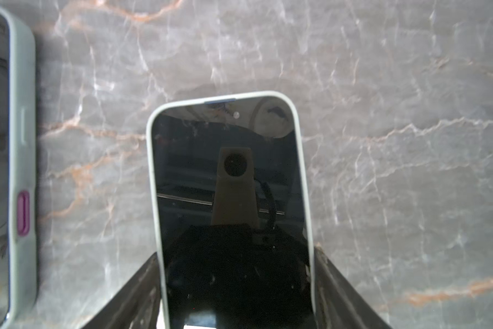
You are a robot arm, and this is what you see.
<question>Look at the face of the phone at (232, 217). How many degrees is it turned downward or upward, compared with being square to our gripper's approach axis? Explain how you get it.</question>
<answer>Normal (right, down, forward): x=0.04, y=-0.03, z=-1.00
Fingers: x=-0.06, y=-0.48, z=0.88
Result: Up by 30 degrees</answer>
